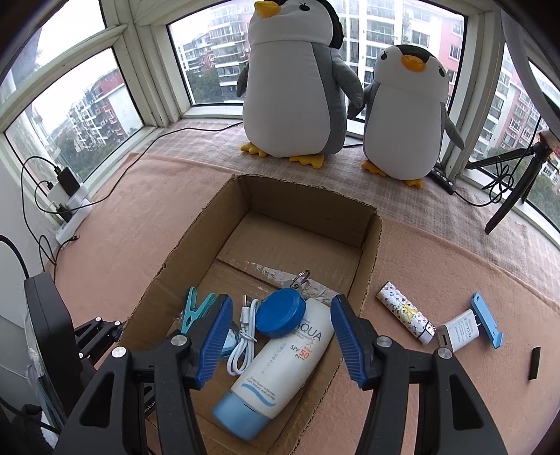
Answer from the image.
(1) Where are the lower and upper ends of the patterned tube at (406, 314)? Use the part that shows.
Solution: (431, 340) and (381, 288)
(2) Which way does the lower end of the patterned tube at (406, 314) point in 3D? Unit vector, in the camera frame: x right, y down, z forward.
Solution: [0.61, 0.61, -0.51]
